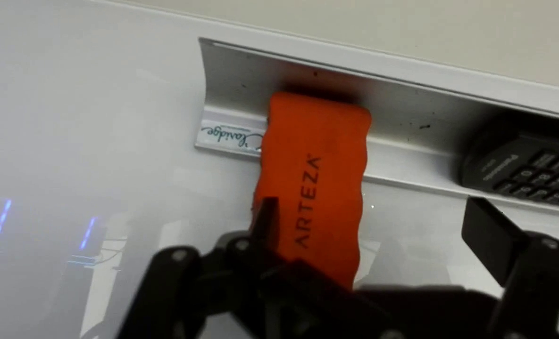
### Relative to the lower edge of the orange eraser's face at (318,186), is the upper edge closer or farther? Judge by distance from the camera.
farther

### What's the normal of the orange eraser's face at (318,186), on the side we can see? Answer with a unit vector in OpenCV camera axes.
x=0.04, y=-0.26, z=-0.96

